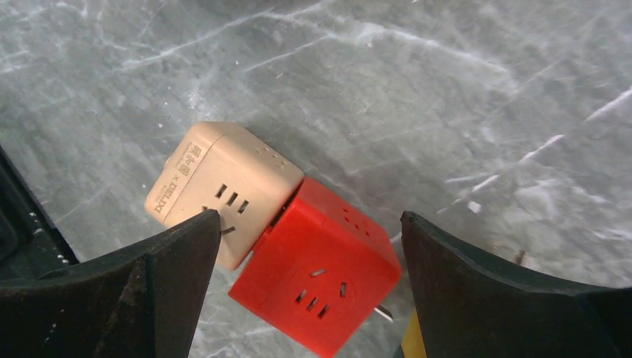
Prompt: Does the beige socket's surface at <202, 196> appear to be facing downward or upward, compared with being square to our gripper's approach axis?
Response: Up.

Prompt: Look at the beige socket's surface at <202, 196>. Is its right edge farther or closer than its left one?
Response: Closer.

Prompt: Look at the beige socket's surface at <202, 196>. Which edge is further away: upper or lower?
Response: Lower.

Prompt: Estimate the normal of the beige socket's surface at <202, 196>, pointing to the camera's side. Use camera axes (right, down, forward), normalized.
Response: (-0.13, 0.15, -0.98)

